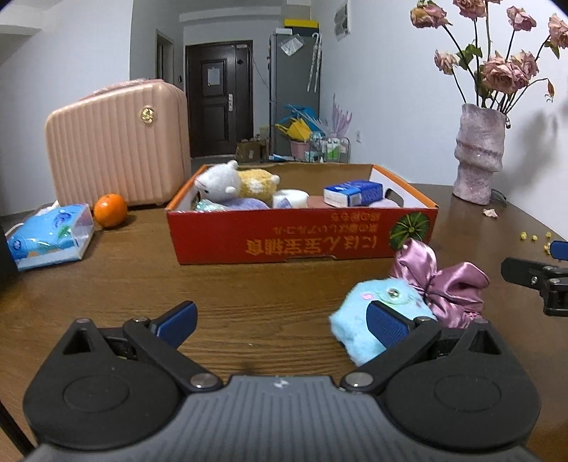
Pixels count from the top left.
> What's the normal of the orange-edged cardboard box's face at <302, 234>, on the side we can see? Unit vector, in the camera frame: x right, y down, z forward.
x=0.07, y=0.50, z=-0.86
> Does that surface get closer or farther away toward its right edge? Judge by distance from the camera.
Farther away.
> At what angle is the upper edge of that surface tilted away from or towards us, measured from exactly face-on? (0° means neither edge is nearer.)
Towards us by 31 degrees.
